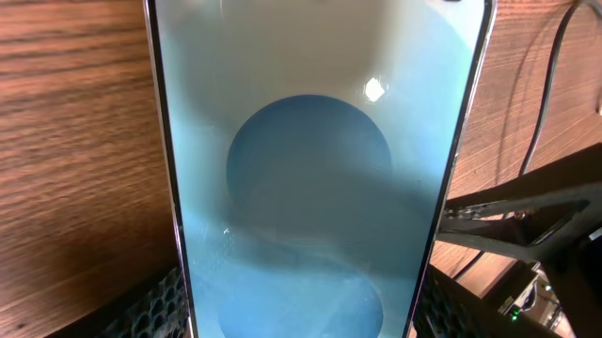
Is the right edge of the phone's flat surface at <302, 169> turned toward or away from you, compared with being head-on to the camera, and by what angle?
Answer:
4° away
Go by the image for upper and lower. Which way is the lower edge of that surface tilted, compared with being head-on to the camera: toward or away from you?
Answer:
away
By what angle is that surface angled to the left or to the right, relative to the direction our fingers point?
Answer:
3° right
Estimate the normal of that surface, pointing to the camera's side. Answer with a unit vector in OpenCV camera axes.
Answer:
x=0.05, y=0.39, z=-0.92
